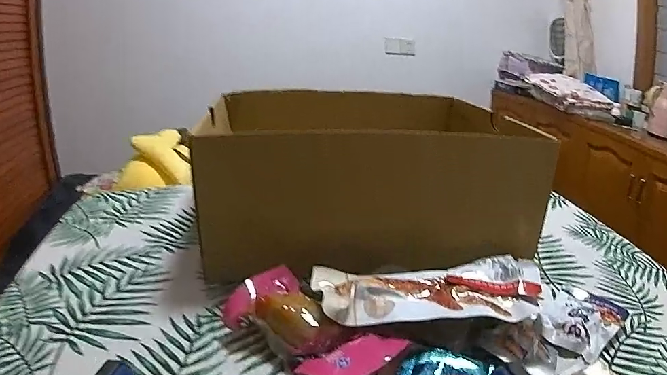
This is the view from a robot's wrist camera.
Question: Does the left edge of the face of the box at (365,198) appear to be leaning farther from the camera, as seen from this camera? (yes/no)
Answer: no

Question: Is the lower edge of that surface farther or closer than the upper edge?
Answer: farther

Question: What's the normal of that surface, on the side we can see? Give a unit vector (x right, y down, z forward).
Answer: (0.16, 0.39, -0.91)

